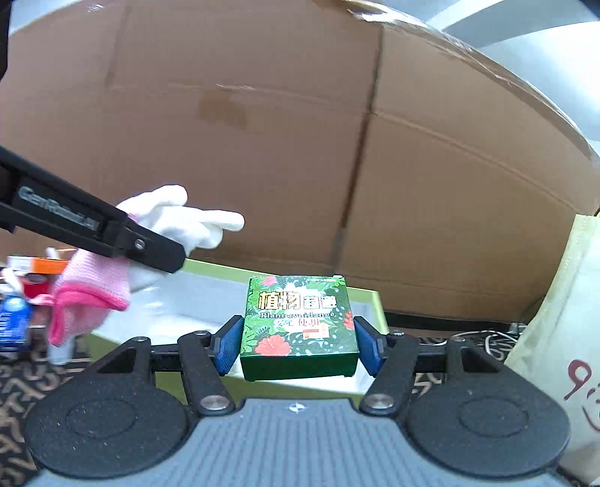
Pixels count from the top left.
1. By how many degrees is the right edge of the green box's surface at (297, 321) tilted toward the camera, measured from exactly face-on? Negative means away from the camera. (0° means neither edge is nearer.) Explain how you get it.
Normal (right, down, forward): [0.02, -0.85, -0.53]
Result: -2
